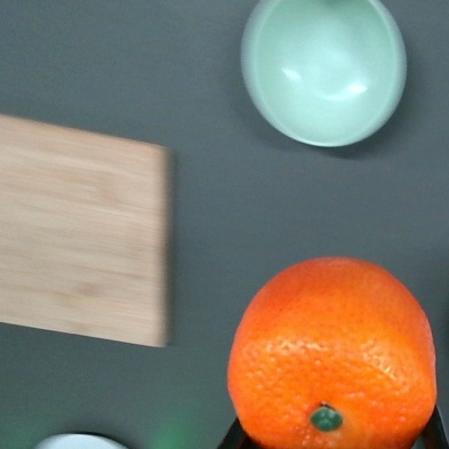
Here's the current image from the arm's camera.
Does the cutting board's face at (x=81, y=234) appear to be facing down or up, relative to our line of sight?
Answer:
down
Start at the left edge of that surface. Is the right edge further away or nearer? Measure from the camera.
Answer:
nearer
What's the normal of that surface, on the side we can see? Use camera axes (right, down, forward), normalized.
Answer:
x=-0.30, y=0.26, z=-0.92
